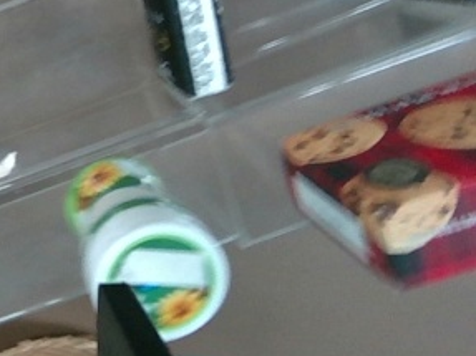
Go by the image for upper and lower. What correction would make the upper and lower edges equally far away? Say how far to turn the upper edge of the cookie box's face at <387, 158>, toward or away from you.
Turn it toward me by 59°.
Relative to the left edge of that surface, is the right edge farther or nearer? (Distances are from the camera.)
Nearer.
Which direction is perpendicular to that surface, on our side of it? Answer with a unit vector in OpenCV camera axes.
x=-0.23, y=-0.84, z=-0.50
